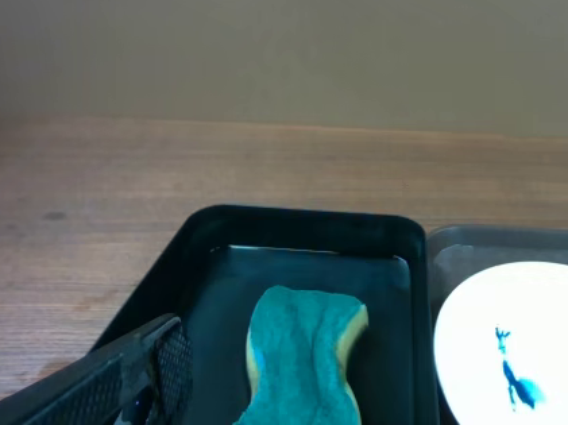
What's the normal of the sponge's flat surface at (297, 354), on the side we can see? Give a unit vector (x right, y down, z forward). (-0.04, -0.81, -0.58)
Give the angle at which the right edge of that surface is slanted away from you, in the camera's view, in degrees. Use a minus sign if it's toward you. -3
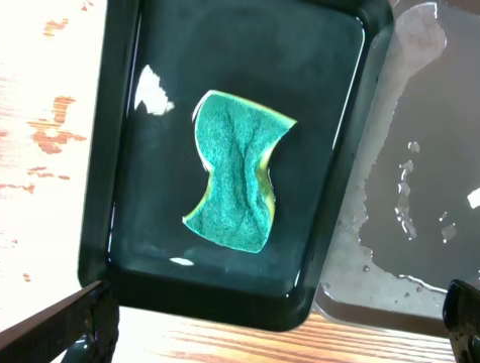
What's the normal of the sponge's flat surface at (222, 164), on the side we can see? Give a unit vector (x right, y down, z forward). (-0.06, 0.25, -0.97)
